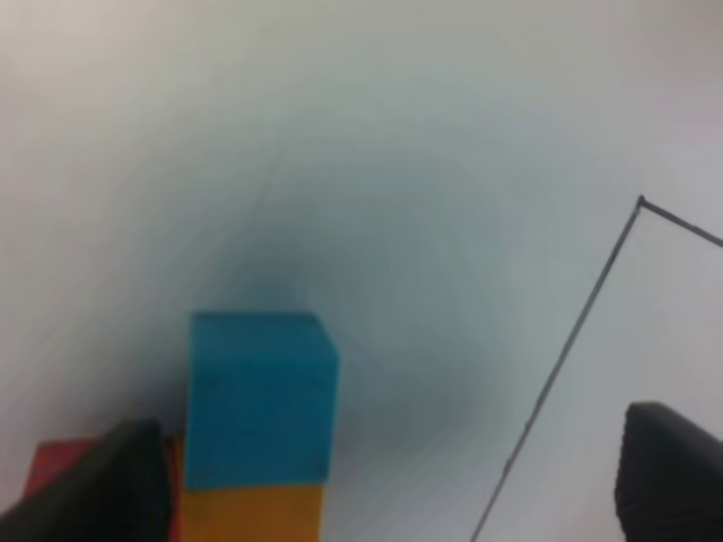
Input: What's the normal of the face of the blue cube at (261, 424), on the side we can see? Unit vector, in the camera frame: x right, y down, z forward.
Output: (0.31, 0.14, -0.94)
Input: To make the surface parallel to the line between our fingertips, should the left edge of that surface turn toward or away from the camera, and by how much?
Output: Turn it 17 degrees away from the camera.
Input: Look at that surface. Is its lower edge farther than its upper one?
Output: Yes.
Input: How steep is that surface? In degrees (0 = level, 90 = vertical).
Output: 5 degrees.
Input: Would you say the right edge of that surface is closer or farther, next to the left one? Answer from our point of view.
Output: Farther.
